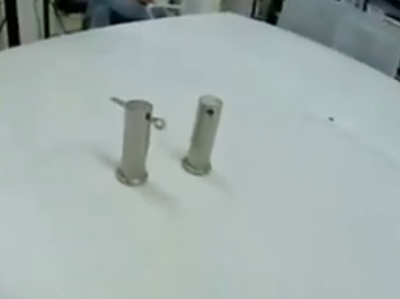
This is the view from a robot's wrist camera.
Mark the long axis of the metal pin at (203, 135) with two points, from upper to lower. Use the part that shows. (211, 96) and (194, 174)
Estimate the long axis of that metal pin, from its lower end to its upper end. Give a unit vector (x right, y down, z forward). (0.20, -0.82, -0.54)
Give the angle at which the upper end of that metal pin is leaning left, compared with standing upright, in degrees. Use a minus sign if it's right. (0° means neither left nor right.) 0
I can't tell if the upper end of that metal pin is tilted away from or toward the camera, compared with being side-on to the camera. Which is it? Toward.
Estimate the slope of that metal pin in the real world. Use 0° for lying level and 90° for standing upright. 90°.
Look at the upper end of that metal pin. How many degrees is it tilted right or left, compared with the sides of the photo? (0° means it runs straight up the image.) Right by 13°.
